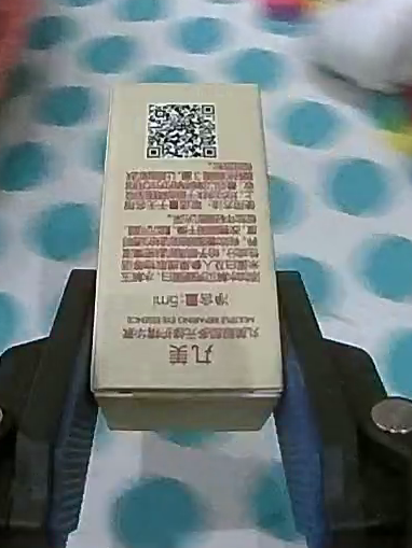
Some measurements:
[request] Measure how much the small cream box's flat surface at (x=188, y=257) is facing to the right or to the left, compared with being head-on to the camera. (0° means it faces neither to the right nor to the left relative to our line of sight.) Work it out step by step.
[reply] Normal (right, down, forward): x=0.03, y=-0.41, z=-0.91
Result: right by 1 degree
